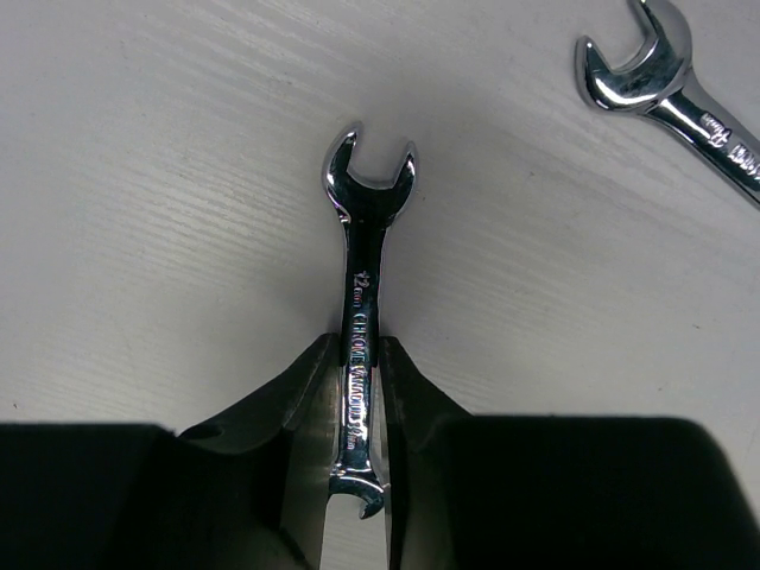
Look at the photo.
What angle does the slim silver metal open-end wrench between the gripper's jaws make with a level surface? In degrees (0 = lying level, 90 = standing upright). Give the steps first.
Ends: lower (351,518); upper (369,124)
Axis, upper to lower (right, down, forward): [-0.06, 0.92, 0.40]
Up: [0.02, 0.47, -0.88]
Result: 5 degrees
